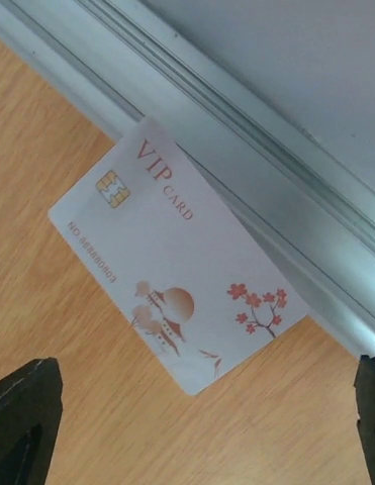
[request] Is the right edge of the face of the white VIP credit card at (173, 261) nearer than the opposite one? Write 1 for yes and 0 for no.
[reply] 1
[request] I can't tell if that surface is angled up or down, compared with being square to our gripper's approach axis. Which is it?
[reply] up
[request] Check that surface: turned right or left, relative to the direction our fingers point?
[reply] left
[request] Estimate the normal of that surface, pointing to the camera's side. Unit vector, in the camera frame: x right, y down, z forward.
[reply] [-0.27, 0.11, -0.96]
